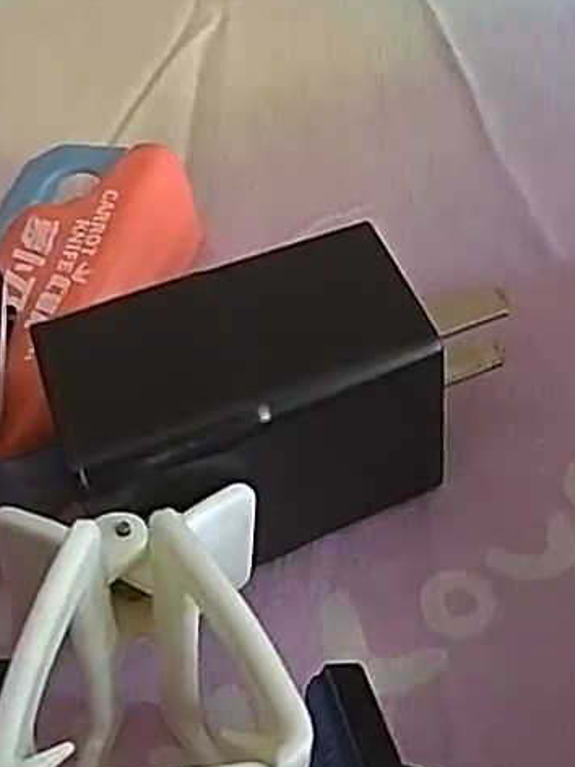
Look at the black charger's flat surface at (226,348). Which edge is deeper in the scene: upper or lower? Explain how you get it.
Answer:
Normal (right, down, forward): (-0.05, -0.58, -0.81)
Result: Upper.
